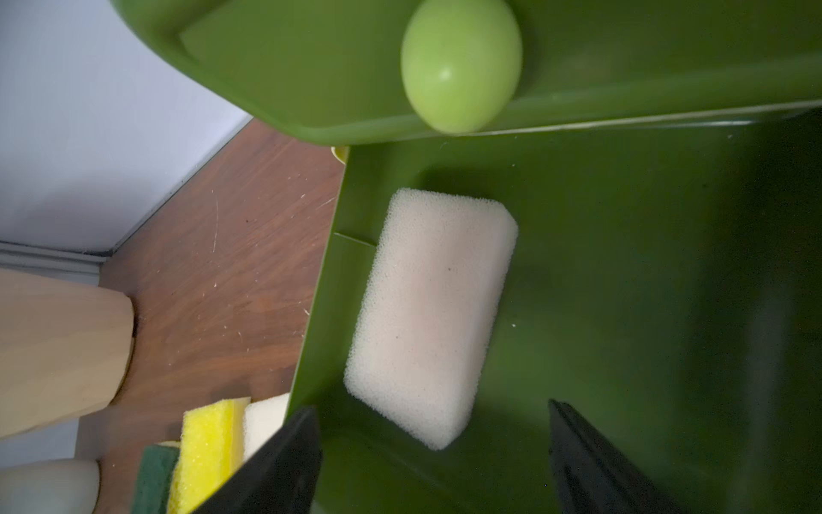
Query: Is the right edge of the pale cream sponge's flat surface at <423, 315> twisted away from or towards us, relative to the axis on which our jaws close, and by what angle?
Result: 29 degrees towards
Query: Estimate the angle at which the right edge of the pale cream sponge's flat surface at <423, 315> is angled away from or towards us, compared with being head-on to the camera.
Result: 29 degrees towards
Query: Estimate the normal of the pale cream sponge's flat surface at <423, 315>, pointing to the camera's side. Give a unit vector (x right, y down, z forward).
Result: x=-0.52, y=-0.23, z=-0.82
